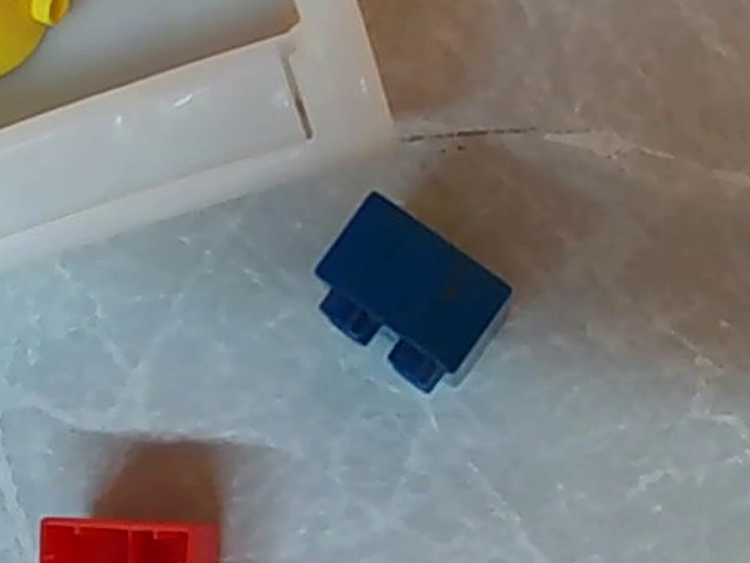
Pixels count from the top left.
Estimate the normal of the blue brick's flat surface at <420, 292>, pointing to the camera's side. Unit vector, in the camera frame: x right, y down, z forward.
[-0.04, -0.22, -0.97]
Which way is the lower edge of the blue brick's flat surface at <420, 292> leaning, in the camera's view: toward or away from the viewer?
Toward
